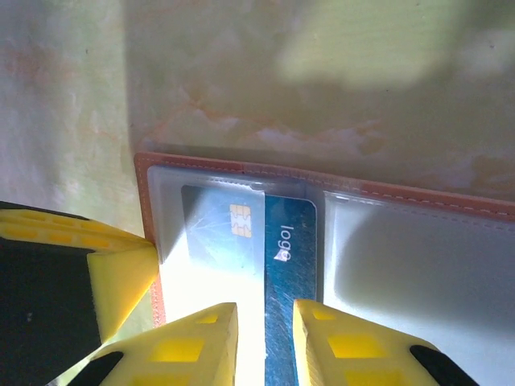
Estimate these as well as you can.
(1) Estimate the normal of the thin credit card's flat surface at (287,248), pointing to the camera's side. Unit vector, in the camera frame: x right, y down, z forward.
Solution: (-0.37, 0.25, -0.90)
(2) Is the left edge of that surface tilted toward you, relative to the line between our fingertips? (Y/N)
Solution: N
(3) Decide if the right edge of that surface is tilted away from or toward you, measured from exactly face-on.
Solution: toward
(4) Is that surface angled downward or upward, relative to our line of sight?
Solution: down
